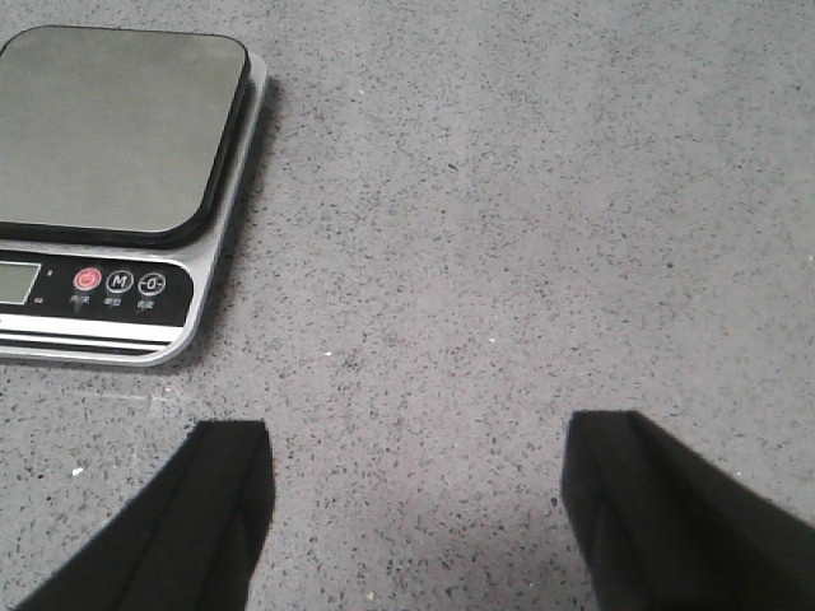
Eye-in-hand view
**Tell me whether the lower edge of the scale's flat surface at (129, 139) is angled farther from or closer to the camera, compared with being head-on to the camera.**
Closer.

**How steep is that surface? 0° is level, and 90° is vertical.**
1 degree.

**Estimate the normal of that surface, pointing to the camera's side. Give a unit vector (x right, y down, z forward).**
x=0.03, y=-0.51, z=-0.86

